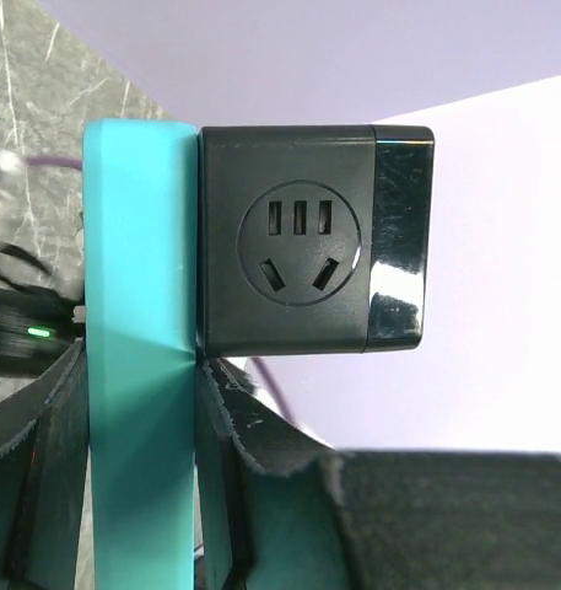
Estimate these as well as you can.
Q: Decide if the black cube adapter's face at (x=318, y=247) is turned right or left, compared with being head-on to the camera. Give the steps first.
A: Normal (right, down, forward): x=0.24, y=0.15, z=-0.96
Result: right
